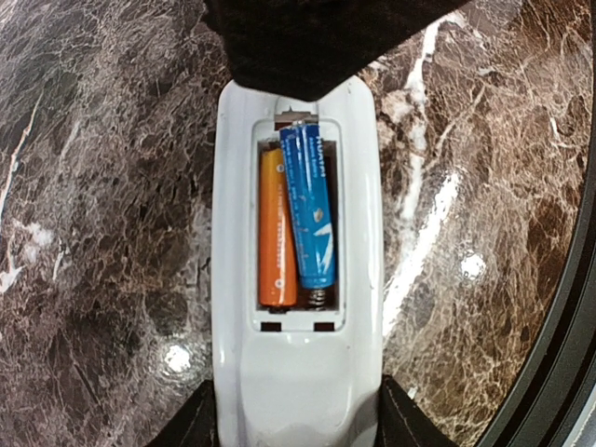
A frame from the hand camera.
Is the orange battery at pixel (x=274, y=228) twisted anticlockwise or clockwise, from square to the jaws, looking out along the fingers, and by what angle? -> anticlockwise by 3°
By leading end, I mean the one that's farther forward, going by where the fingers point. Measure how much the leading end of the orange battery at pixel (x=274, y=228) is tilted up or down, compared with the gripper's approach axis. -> up by 59°
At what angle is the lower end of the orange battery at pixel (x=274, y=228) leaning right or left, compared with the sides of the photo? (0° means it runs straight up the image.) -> right by 3°
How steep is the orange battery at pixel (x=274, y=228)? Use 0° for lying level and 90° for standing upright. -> 0°
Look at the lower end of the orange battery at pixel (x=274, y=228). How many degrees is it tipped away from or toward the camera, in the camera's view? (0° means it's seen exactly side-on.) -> toward the camera by 7°
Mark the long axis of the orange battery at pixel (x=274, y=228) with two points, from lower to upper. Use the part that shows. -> (x=279, y=307) and (x=271, y=148)
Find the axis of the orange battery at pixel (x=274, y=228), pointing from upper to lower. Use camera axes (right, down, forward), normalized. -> (0.06, 0.99, -0.13)
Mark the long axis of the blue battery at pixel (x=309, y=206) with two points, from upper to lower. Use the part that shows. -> (x=298, y=124) and (x=319, y=288)
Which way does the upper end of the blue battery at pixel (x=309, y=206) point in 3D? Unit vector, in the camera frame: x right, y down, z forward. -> (-0.13, -0.99, -0.08)
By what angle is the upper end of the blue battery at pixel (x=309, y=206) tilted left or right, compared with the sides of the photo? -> left by 7°
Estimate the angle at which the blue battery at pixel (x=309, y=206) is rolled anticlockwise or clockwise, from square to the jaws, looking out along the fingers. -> anticlockwise by 7°
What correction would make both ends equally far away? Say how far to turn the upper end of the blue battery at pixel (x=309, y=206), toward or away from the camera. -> turn it away from the camera by 2°
